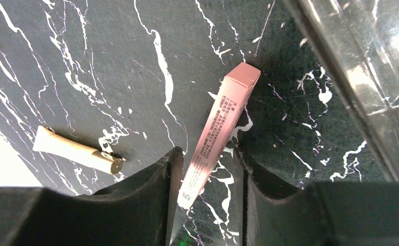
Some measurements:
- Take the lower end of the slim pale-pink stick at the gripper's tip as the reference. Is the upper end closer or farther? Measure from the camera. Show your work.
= Ends: upper (247, 63); lower (183, 208)
Axis, lower to upper (right, down, forward): [0.25, -0.72, -0.65]
Result: closer
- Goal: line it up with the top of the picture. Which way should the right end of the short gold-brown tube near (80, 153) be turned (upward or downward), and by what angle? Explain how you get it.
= Ends: right (121, 168); left (32, 136)
Result: turn it up by 20°
